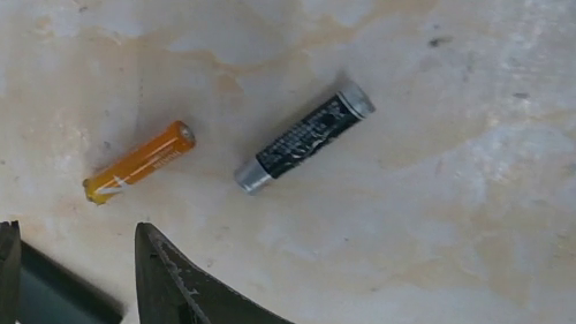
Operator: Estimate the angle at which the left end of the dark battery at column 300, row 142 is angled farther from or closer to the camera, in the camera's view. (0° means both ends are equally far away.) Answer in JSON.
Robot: {"direction": "farther", "degrees": 16}
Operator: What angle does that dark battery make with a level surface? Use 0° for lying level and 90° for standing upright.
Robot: 0 degrees
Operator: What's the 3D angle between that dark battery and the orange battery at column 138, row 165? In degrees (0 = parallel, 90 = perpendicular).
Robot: 9 degrees
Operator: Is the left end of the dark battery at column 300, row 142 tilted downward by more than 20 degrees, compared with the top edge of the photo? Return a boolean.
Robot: True
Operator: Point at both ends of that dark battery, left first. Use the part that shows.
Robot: column 240, row 186 and column 365, row 94
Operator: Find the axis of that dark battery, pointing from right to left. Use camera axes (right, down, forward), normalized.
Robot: [-0.76, 0.58, 0.30]
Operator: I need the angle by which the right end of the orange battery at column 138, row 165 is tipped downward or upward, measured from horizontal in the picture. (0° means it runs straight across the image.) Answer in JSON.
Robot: {"direction": "up", "degrees": 32}
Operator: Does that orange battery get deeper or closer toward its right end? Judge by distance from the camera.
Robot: Closer
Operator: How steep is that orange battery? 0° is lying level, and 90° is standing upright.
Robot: 1 degree
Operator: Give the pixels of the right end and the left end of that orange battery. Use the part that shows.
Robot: column 191, row 132 and column 86, row 197
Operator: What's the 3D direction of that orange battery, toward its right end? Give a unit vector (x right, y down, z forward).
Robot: [0.85, -0.47, -0.24]
